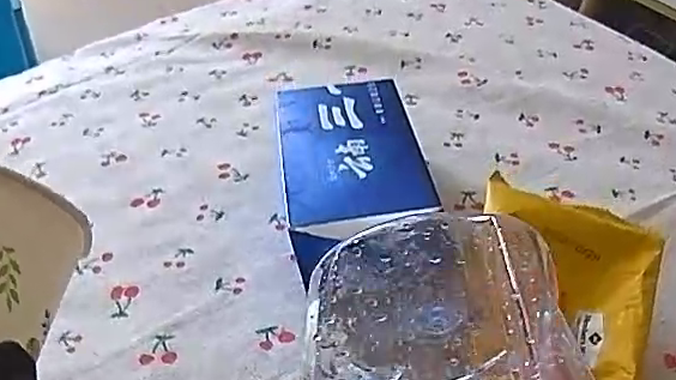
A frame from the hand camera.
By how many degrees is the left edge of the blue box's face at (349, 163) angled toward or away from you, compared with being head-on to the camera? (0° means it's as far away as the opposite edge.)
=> away by 5°
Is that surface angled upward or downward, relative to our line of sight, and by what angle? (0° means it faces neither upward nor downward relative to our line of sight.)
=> up by 56°
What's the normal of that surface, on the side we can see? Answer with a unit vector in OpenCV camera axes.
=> [-0.06, -0.81, -0.58]
